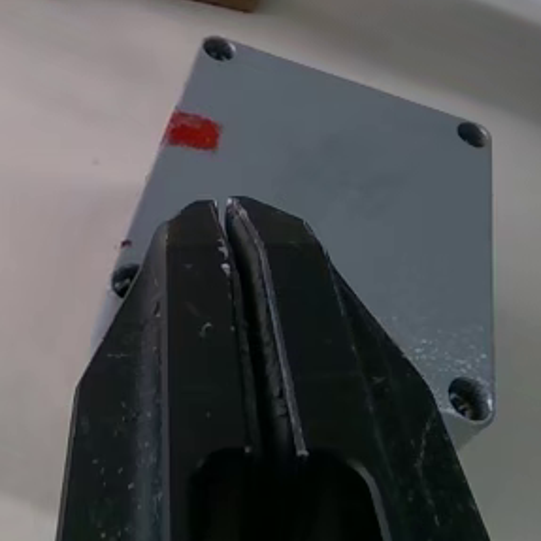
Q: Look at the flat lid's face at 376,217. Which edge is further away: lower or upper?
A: Upper.
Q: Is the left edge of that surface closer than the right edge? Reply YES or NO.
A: YES
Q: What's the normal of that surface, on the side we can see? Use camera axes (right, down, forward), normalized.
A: x=0.30, y=-0.49, z=-0.82
